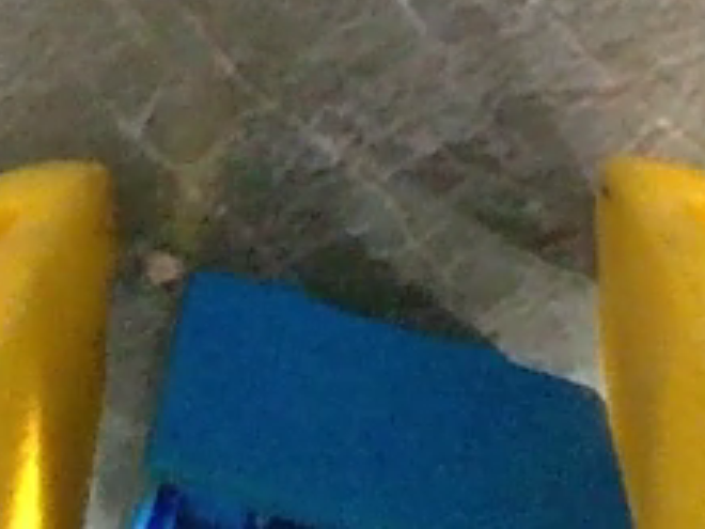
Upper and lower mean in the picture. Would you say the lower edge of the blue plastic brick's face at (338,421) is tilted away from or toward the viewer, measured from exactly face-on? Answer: toward the viewer
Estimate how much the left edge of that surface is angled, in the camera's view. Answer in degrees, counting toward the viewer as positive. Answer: 12
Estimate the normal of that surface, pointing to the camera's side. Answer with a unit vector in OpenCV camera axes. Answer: [0.17, -0.66, -0.73]
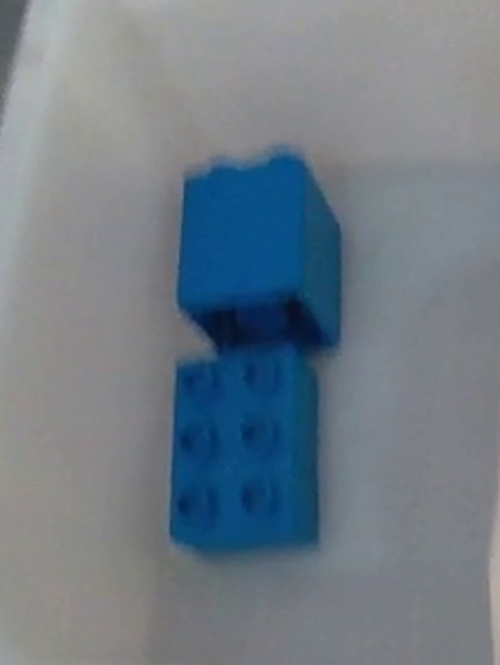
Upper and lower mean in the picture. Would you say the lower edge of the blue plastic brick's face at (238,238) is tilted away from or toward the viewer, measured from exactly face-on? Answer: toward the viewer
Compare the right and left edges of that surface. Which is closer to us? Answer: the right edge
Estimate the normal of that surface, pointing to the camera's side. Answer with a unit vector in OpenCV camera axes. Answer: [-0.42, -0.45, -0.79]
